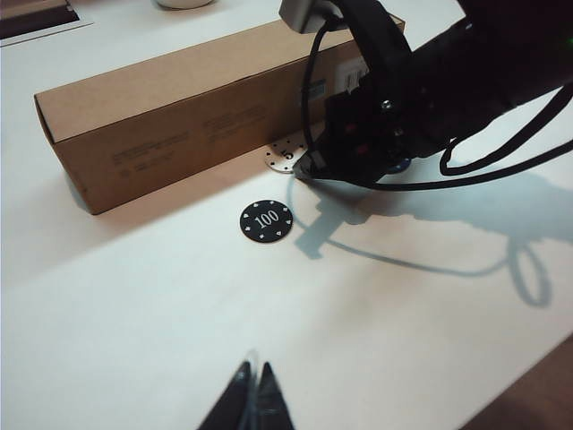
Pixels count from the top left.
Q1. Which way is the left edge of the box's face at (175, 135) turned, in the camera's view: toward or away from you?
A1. toward

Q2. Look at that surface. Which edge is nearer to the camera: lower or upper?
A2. upper

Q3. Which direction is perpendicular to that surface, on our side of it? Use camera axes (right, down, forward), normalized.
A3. x=0.54, y=0.62, z=-0.57

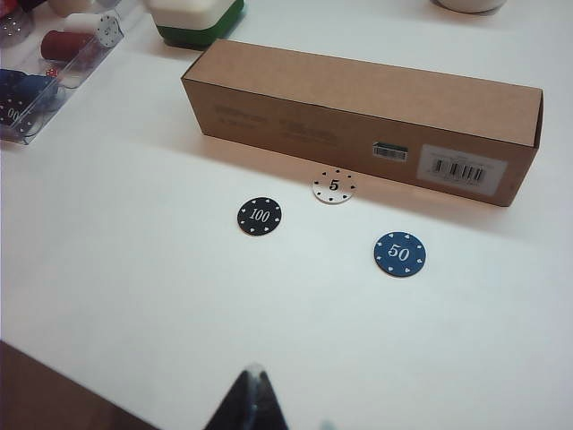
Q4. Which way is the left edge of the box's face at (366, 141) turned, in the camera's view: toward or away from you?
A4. away

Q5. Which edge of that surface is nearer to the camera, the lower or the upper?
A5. upper

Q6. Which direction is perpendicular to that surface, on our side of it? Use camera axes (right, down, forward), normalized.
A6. x=-0.41, y=0.76, z=-0.51

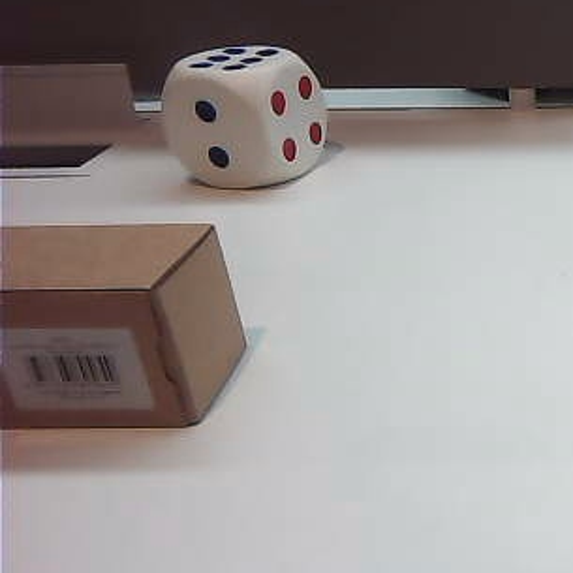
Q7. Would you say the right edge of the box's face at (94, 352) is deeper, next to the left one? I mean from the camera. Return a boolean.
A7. false

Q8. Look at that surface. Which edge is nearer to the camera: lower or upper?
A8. upper

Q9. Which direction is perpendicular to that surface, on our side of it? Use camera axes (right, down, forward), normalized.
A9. x=-0.32, y=0.44, z=-0.84

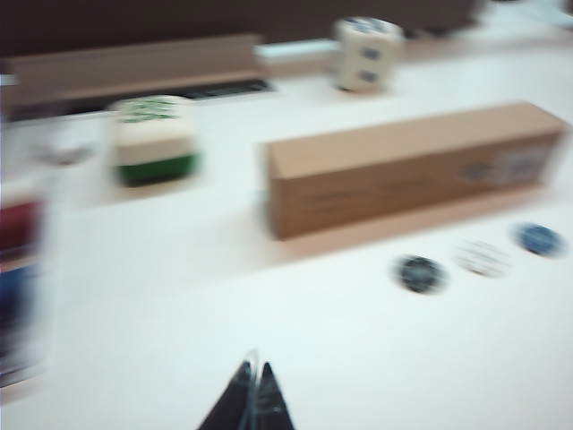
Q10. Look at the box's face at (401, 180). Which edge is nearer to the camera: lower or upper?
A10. upper

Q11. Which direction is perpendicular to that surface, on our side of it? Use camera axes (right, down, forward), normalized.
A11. x=0.28, y=0.61, z=-0.75

